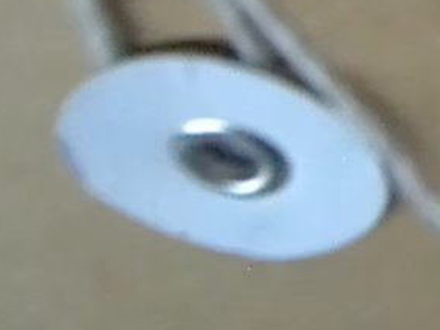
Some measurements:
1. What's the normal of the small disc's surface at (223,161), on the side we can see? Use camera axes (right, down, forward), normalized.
(-0.33, 0.84, -0.43)
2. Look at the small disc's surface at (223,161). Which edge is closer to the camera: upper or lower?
upper
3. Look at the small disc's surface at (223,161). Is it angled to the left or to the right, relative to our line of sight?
left
